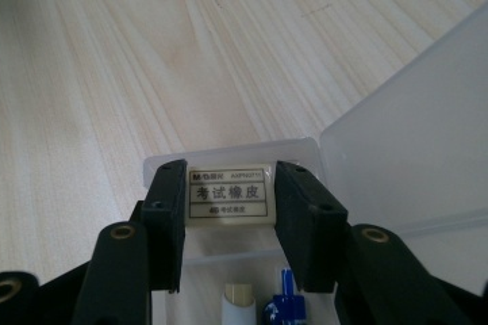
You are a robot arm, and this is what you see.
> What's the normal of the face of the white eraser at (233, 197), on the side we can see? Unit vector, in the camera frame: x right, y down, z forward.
[0.07, -0.19, -0.98]
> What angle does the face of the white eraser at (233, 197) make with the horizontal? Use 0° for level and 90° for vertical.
9 deg.
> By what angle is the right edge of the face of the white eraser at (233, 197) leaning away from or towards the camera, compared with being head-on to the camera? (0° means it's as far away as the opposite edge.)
2 deg away.
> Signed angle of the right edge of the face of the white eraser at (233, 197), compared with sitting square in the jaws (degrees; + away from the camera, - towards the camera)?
-4
